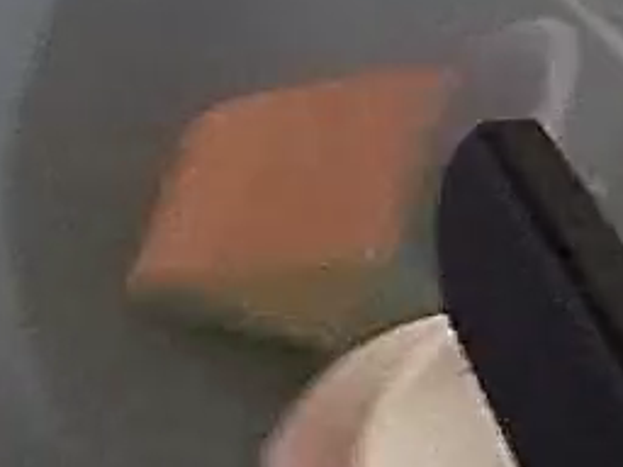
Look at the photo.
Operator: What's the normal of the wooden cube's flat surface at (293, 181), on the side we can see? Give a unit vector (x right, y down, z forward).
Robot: x=-0.46, y=-0.58, z=-0.67
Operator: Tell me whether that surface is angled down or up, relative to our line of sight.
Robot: up
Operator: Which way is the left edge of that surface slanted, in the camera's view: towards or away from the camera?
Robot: away
